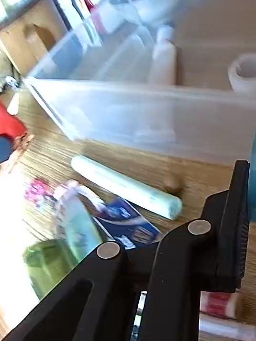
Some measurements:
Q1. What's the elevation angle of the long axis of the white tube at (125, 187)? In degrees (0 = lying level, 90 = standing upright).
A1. 0 degrees.

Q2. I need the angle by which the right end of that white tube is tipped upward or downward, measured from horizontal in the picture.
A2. Down by 26 degrees.

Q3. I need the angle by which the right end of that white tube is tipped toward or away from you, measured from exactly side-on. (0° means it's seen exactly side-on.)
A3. Toward by 44 degrees.

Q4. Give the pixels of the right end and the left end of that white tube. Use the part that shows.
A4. (180, 212) and (71, 158)

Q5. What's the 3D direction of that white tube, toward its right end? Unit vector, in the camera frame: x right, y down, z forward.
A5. (0.68, 0.28, -0.68)

